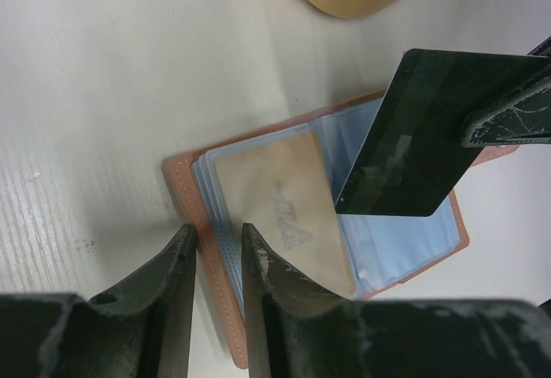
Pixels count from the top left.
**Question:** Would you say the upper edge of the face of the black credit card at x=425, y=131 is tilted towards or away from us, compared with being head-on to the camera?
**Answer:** towards

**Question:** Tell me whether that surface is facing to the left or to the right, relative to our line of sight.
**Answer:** right

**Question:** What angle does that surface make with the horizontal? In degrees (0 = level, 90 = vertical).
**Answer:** 44 degrees

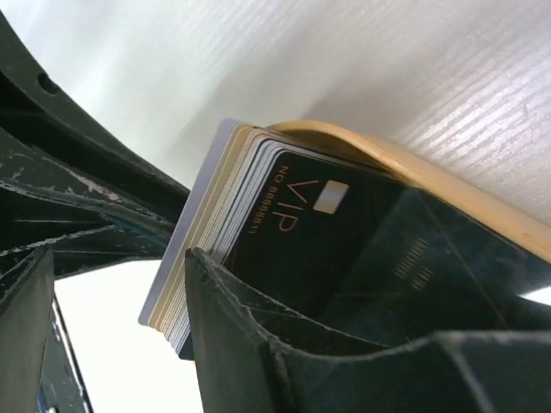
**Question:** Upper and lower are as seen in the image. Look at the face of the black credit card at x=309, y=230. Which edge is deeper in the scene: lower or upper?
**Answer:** lower

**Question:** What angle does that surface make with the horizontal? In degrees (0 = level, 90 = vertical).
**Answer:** 61 degrees

